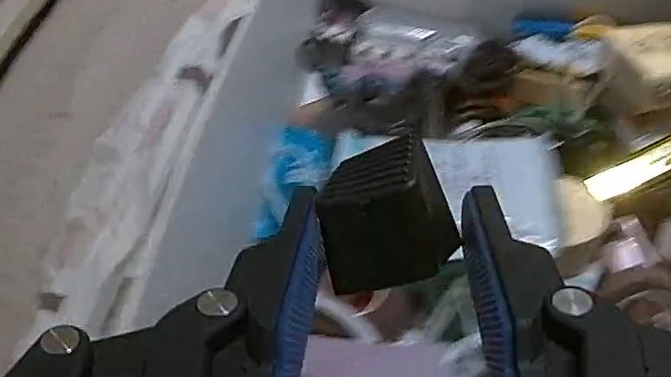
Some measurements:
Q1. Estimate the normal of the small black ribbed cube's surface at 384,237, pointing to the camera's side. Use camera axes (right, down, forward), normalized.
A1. [-0.16, 0.32, -0.93]

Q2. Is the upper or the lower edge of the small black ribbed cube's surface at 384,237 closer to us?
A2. upper

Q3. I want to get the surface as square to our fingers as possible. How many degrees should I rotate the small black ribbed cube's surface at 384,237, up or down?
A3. turn it 9 deg down

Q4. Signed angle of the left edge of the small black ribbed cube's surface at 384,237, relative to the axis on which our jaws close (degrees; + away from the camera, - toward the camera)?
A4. 4

